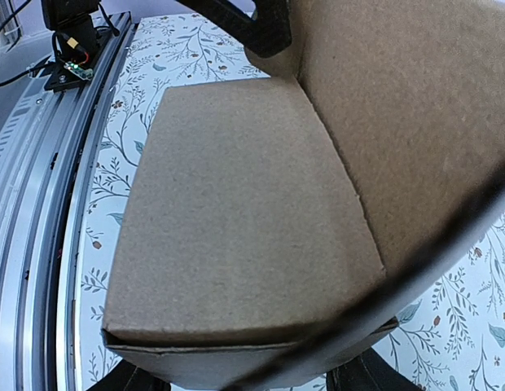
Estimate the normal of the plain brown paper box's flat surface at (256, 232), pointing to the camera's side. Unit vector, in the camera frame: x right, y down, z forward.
(-0.01, -0.63, -0.77)
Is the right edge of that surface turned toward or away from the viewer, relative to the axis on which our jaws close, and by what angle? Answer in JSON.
{"direction": "toward", "degrees": 1}
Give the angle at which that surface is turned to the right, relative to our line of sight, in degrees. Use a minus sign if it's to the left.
0
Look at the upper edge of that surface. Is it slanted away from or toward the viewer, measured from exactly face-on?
away
